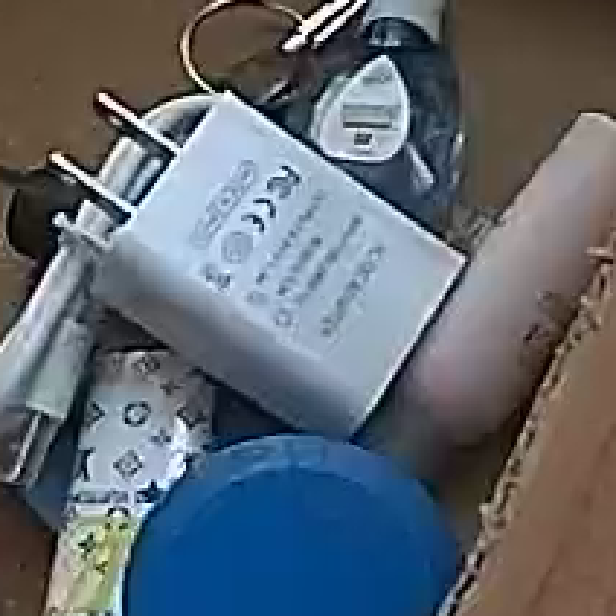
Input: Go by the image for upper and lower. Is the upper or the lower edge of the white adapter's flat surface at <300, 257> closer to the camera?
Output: Lower
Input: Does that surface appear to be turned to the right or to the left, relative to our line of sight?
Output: Right
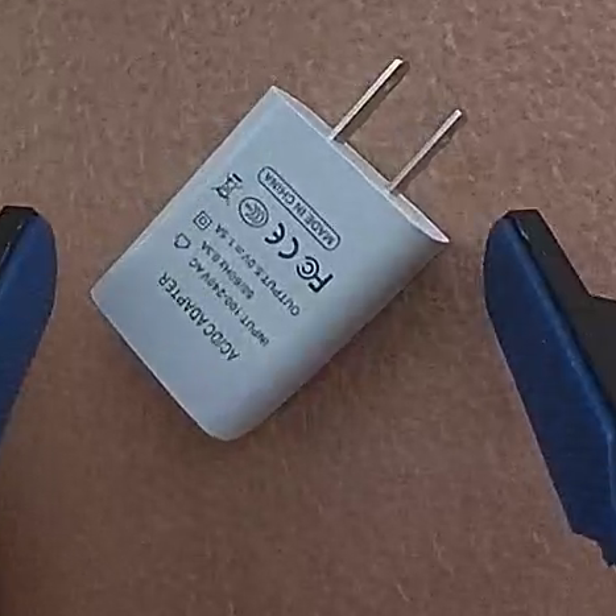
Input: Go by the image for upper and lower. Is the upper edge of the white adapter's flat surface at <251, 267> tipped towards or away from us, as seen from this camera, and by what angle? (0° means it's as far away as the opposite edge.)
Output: 0 deg
